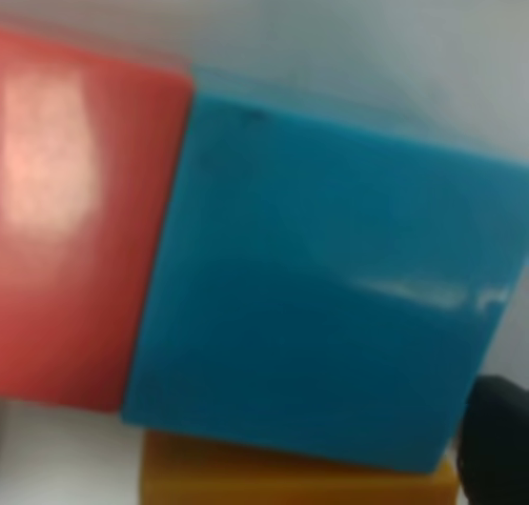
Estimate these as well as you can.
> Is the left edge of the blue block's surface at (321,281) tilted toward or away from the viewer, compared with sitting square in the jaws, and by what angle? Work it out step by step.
Normal (right, down, forward): (0.12, 0.31, -0.94)
Line between the fingertips: (0.99, 0.01, 0.14)
Result: 1 degree away
